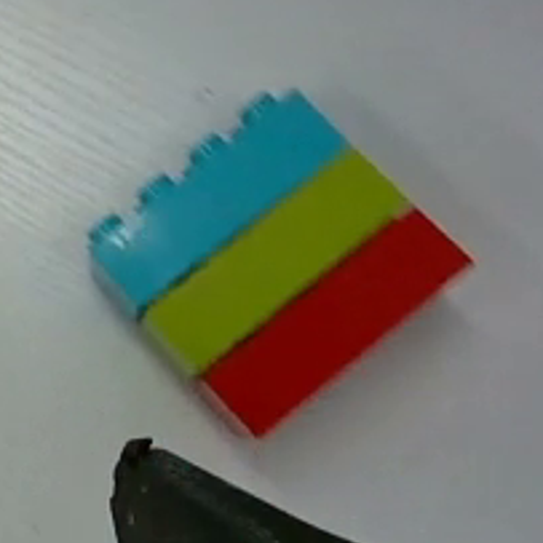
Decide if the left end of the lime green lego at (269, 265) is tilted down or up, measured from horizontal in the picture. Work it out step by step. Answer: Ends: left (166, 350); right (380, 172)
Result: down
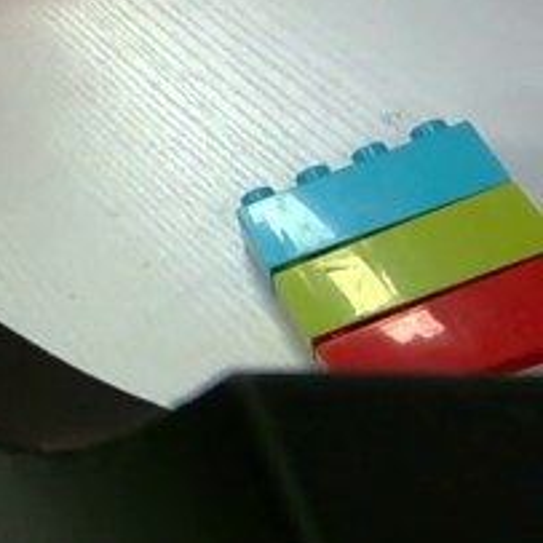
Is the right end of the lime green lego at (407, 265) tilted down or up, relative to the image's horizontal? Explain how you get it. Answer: Ends: right (540, 213); left (288, 312)
Result: up
